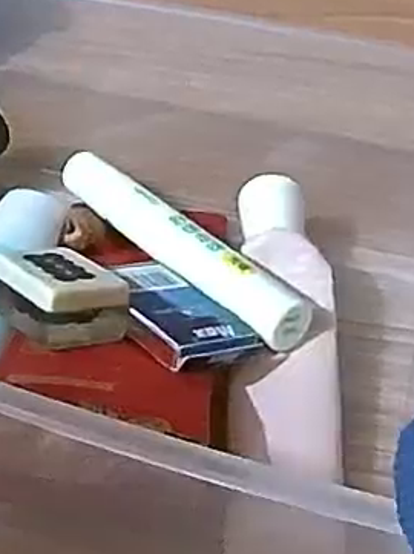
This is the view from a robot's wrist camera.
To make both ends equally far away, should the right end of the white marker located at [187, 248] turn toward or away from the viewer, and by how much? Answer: turn it away from the viewer by 40°
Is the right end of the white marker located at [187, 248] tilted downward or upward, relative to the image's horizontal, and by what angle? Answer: down by 36°
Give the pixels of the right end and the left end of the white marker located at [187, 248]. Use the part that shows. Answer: [306, 335] and [67, 161]
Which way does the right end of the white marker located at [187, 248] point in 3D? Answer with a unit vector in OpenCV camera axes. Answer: [0.64, 0.48, -0.60]
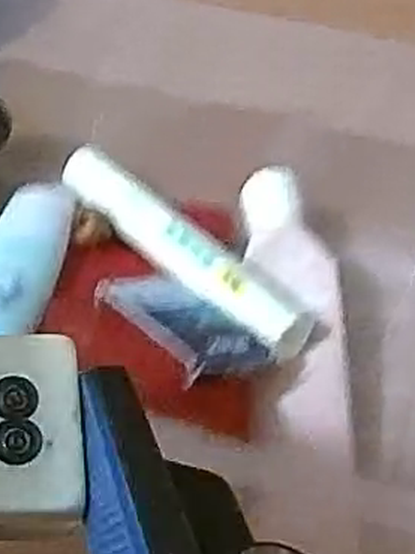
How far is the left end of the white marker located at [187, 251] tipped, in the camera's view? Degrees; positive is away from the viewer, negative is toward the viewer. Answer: 38
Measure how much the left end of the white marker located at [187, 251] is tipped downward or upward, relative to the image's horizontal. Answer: up by 38°
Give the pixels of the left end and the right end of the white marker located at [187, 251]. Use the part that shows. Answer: [68, 159] and [304, 345]
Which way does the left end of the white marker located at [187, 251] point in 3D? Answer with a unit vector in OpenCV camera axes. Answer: [-0.64, -0.51, 0.57]
